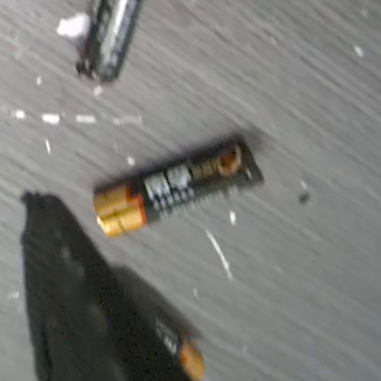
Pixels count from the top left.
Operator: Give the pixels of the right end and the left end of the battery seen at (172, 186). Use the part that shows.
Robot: (251, 152) and (97, 218)
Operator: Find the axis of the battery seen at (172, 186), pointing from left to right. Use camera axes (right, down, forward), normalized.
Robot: [0.90, -0.43, -0.04]
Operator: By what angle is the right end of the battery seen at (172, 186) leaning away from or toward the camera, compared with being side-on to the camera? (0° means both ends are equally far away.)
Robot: 3° toward
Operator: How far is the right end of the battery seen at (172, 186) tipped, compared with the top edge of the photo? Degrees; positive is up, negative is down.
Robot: 23
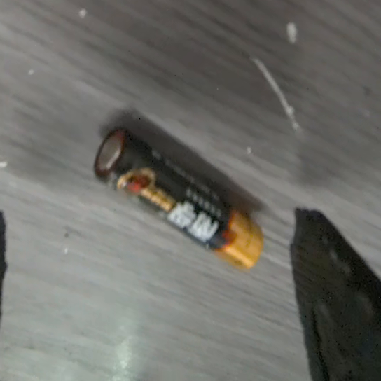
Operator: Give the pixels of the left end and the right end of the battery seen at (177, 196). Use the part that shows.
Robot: (102, 141) and (259, 256)
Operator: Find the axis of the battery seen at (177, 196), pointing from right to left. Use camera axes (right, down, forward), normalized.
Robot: [-0.68, -0.43, -0.60]
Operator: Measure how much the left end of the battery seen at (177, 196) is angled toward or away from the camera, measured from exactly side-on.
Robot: 37° toward
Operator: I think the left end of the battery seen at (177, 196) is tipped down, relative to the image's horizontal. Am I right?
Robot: Nope
